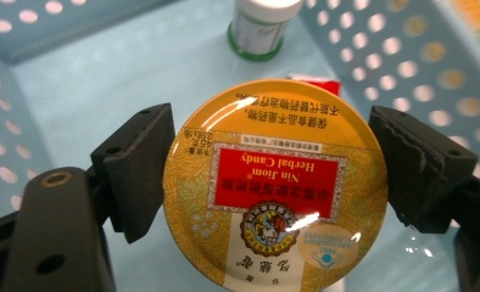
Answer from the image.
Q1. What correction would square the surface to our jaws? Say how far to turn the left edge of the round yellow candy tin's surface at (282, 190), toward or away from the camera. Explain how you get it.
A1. Normal (right, down, forward): x=-0.05, y=0.00, z=-1.00
Line between the fingertips: x=1.00, y=0.00, z=-0.05
Result: 0°

